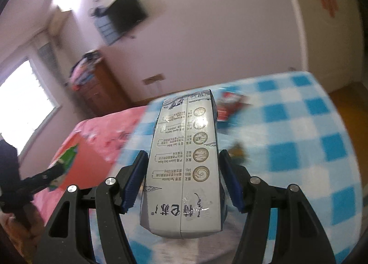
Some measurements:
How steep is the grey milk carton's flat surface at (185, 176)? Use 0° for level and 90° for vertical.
11 deg.

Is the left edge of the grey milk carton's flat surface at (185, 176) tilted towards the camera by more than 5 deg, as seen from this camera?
Nope.

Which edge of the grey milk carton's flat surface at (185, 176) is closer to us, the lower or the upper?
Lower.

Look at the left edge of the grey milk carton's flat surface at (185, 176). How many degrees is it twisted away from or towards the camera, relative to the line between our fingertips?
Away by 17 deg.

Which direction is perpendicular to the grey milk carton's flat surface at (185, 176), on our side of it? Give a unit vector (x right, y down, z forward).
(-0.30, -0.58, -0.76)

